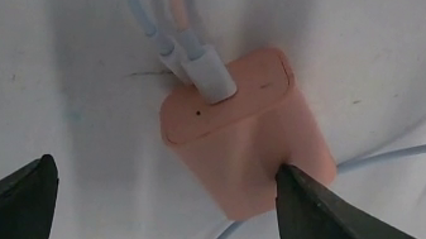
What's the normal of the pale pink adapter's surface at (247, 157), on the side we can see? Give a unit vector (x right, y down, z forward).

[0.12, 0.65, -0.76]

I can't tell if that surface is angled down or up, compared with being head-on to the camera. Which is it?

down

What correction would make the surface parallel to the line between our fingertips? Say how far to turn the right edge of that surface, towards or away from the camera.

turn it 5° towards the camera

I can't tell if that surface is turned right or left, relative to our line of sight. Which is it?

right

